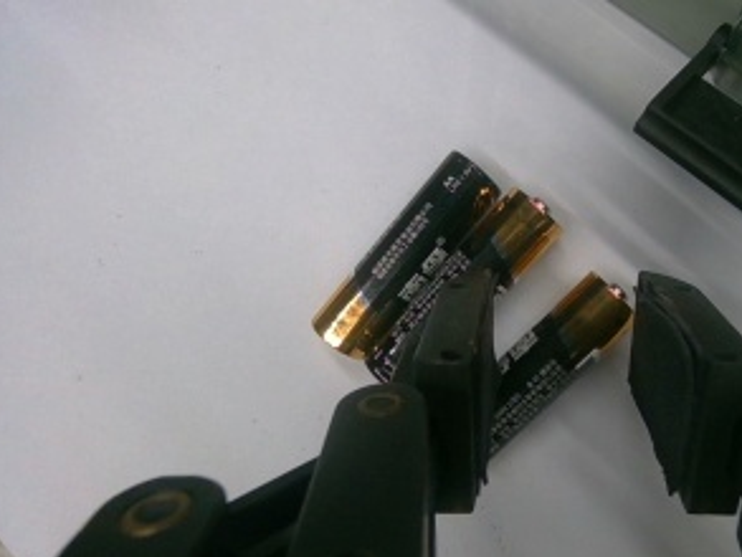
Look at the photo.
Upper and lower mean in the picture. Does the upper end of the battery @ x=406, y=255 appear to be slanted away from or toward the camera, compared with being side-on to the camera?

toward

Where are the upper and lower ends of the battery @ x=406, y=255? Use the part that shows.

x=480, y=170 and x=330, y=343

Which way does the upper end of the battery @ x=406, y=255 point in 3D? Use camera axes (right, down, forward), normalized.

x=0.62, y=-0.75, z=-0.23

